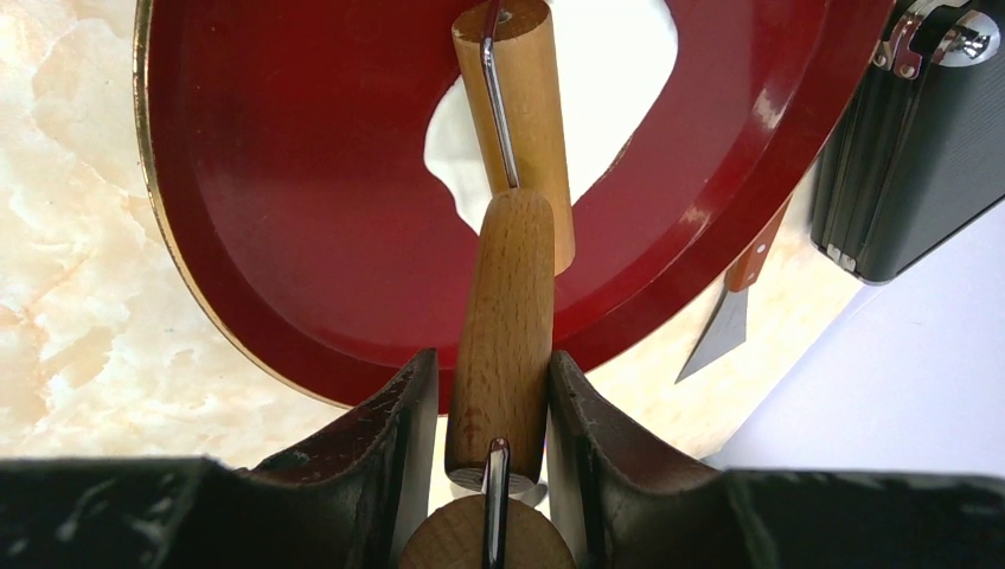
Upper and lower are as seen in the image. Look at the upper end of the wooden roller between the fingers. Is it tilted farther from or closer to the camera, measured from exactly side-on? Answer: farther
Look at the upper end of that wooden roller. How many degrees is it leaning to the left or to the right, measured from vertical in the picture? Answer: 7 deg right
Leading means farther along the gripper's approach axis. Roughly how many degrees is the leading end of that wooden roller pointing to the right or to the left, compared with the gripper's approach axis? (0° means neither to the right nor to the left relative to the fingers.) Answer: 6 deg right
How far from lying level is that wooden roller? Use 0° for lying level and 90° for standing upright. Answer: 56 deg
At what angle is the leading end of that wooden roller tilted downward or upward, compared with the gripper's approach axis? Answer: 3 deg up
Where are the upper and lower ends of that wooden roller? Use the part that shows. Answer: <526, 188> and <489, 491>
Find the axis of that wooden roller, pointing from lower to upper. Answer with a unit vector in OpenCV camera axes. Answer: (0.11, -0.79, 0.61)
